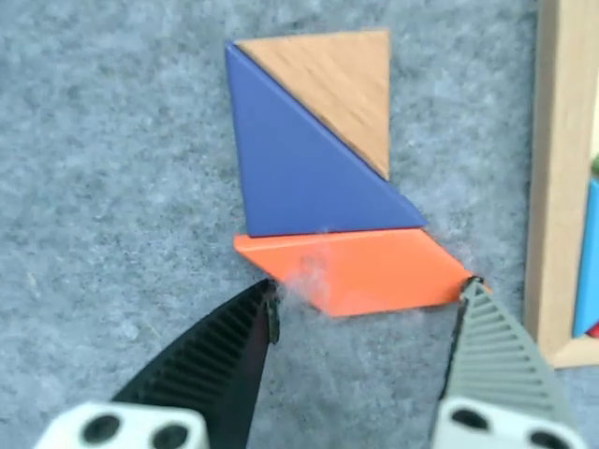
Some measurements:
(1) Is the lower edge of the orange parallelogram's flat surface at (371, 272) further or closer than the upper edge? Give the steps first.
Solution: Normal (right, down, forward): x=0.01, y=0.46, z=-0.89
Result: further
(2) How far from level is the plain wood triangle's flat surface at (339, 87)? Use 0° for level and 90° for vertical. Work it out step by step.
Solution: Normal (right, down, forward): x=-0.03, y=0.36, z=-0.93
Up: x=-0.01, y=0.39, z=-0.92
Result: 2°
